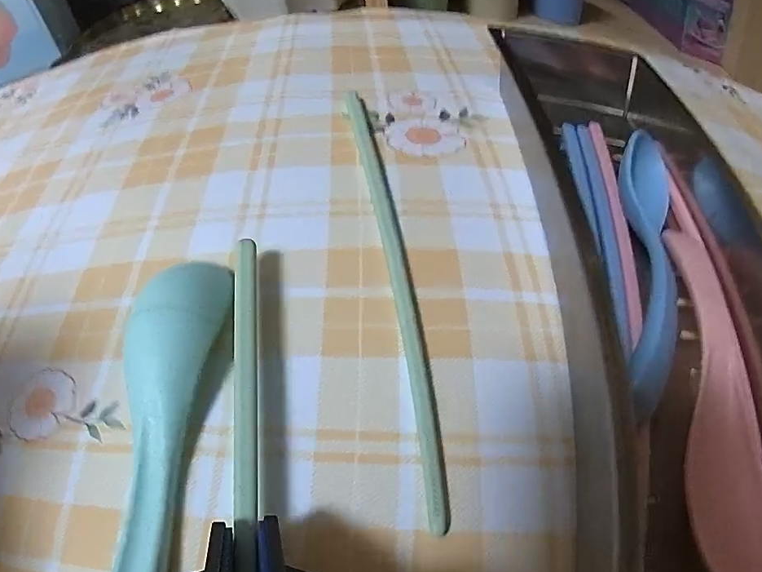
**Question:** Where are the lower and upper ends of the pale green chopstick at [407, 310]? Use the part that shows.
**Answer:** [439, 535] and [350, 92]

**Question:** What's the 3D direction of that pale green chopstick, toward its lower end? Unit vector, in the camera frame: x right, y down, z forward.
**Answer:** (0.12, 0.75, -0.65)

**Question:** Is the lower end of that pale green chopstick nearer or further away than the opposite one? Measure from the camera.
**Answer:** nearer

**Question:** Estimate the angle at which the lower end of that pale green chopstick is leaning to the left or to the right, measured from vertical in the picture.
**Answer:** to the right by 11 deg

